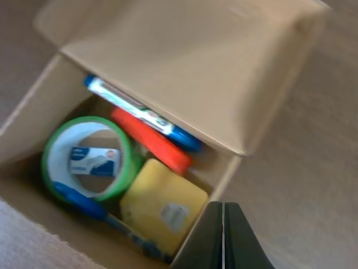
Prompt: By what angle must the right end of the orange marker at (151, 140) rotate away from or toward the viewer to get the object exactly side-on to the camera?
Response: Turn it away from the viewer by 7°.

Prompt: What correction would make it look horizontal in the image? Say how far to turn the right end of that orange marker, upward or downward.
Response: Turn it upward by 38°.

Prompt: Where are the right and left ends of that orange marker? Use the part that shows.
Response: (188, 168) and (113, 110)

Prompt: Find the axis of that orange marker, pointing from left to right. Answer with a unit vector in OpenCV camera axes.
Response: x=0.79, y=0.61, z=-0.06

